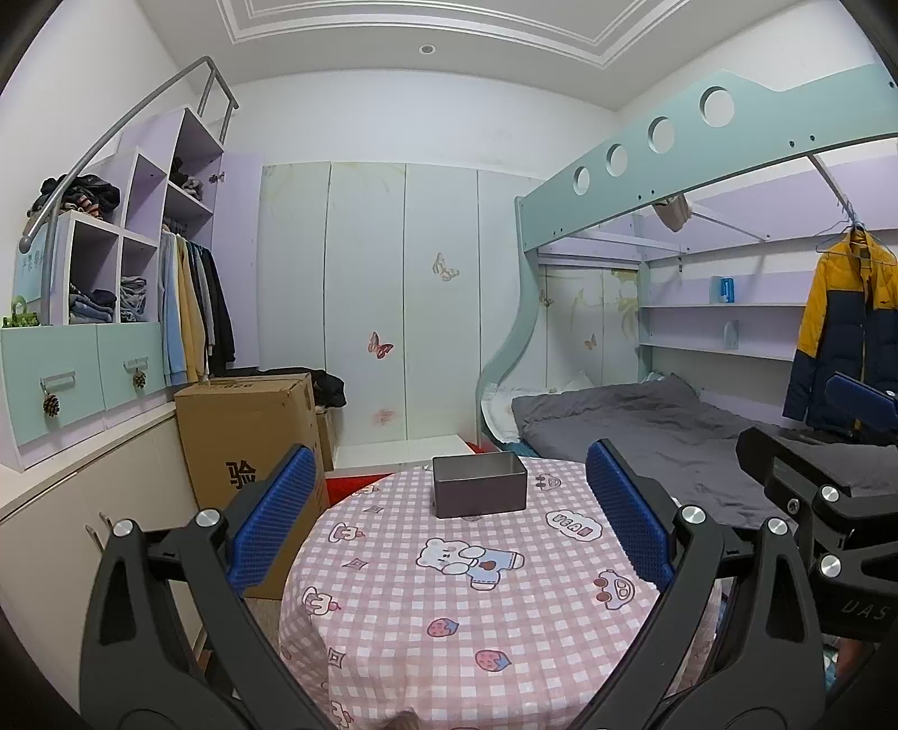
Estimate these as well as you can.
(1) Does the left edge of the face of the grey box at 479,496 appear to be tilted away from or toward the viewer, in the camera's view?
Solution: toward
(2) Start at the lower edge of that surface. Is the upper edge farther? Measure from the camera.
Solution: no
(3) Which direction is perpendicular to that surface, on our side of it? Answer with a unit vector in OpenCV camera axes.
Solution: [0.08, 0.13, -0.99]
